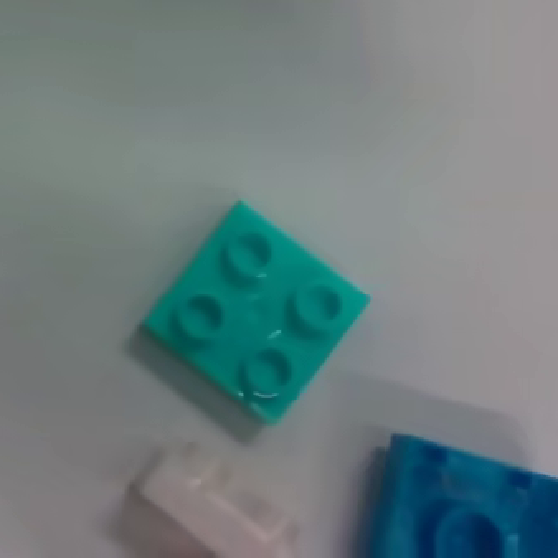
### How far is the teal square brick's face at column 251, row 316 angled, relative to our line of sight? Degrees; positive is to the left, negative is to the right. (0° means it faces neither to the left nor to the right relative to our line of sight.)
-10

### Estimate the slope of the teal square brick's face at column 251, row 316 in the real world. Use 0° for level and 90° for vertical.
2°

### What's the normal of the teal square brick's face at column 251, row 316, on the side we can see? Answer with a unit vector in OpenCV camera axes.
(0.20, -0.09, -0.98)

